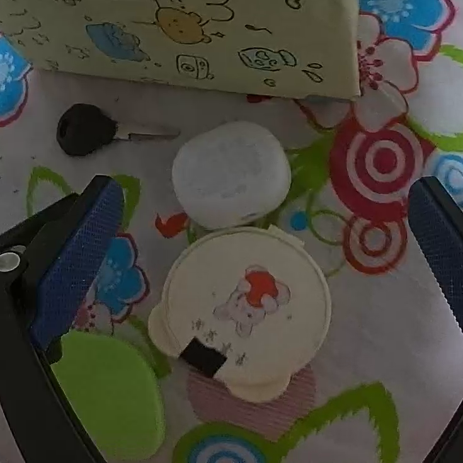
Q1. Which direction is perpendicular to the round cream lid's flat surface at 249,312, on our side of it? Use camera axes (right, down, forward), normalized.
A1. x=-0.19, y=-0.11, z=-0.98

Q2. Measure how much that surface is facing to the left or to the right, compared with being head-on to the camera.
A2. left by 9°

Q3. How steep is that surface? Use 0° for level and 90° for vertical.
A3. 1°

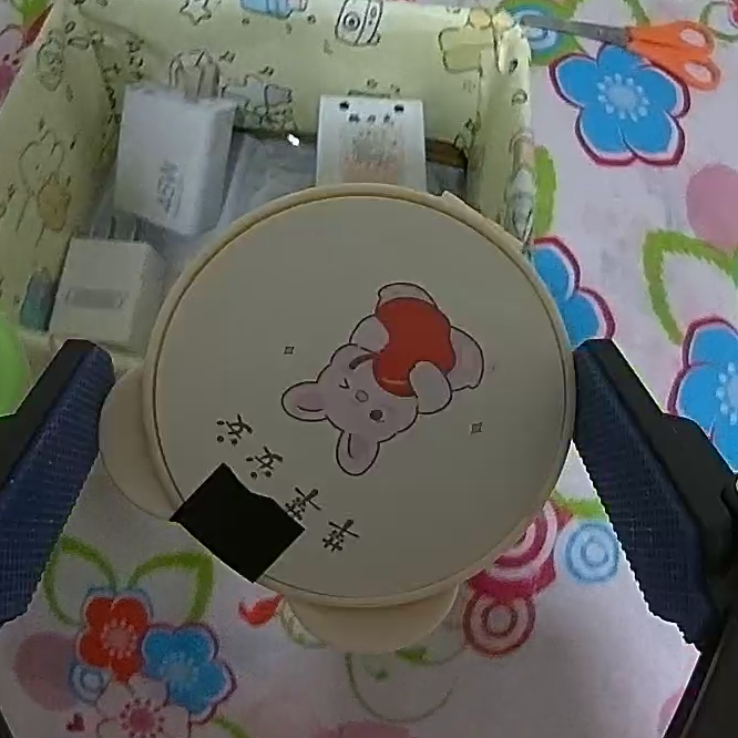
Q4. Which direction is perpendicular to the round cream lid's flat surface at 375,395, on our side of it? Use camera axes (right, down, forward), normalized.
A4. x=0.04, y=-0.06, z=-1.00

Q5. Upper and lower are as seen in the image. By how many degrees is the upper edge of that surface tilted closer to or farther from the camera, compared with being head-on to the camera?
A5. farther by 1°

